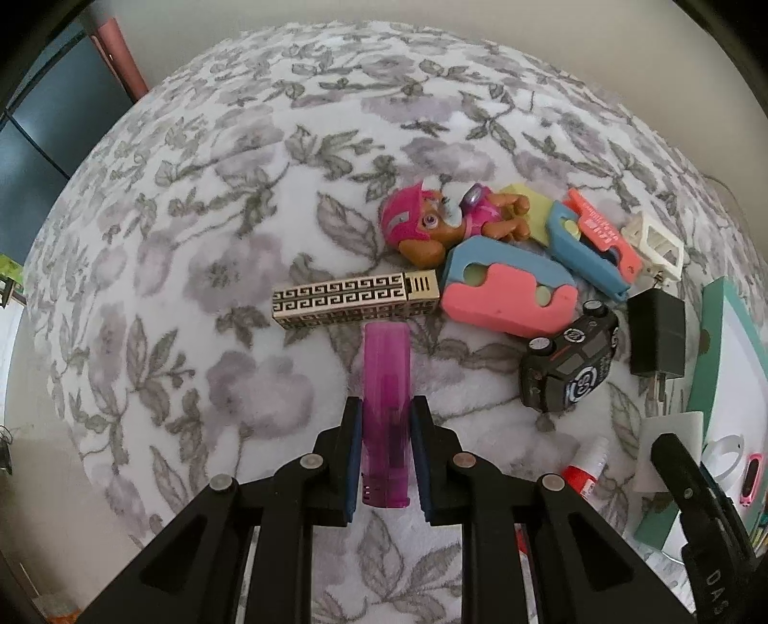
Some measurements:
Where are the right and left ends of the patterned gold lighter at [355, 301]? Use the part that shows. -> [439, 290] and [271, 312]
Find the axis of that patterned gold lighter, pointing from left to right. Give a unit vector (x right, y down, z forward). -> x=0.99, y=-0.12, z=0.01
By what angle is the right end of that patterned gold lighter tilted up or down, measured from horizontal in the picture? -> up by 7 deg
